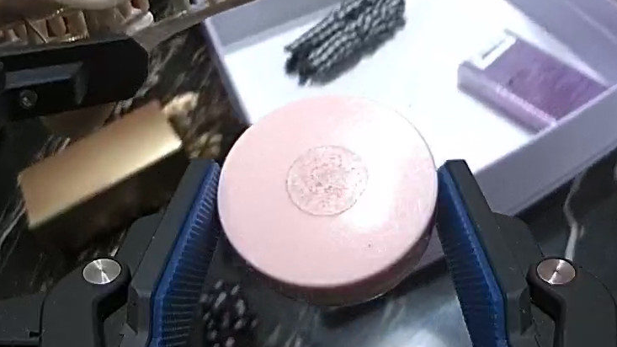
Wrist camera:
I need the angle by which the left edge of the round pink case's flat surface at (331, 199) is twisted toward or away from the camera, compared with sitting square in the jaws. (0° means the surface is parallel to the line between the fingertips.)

6° away from the camera

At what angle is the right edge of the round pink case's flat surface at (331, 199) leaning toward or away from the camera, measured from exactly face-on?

6° toward the camera

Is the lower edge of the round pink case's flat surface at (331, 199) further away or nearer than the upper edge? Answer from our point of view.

Nearer

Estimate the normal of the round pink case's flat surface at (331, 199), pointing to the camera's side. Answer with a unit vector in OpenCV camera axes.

x=-0.13, y=-0.45, z=-0.89

